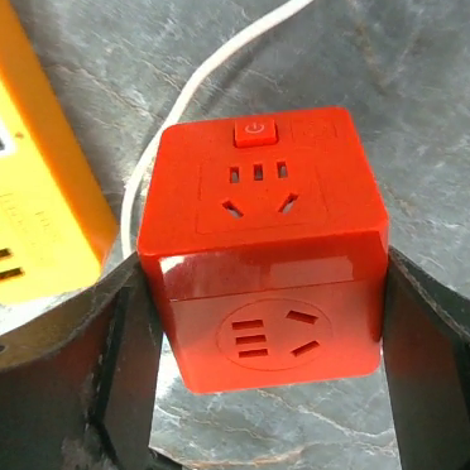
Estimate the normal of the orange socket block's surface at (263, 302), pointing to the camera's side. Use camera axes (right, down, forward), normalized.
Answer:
x=0.01, y=0.63, z=-0.77
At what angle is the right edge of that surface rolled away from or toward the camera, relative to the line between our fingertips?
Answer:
away by 5 degrees
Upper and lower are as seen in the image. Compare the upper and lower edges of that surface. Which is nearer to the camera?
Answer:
upper
